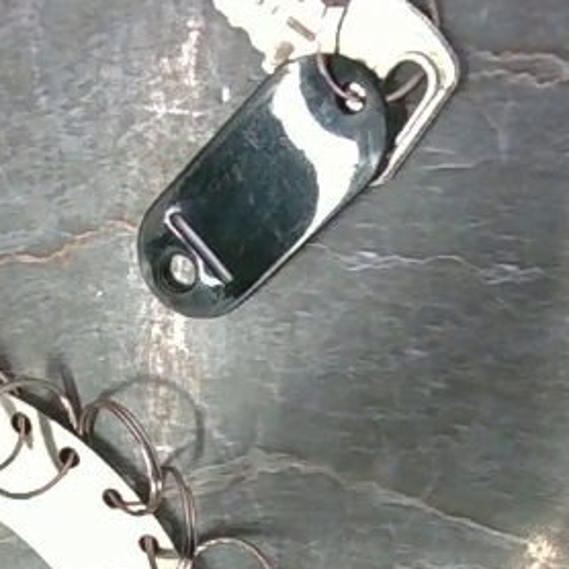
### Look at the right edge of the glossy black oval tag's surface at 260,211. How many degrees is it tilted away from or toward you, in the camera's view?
toward by 18 degrees

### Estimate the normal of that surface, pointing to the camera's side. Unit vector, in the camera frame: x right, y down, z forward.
[-0.29, 0.17, -0.94]

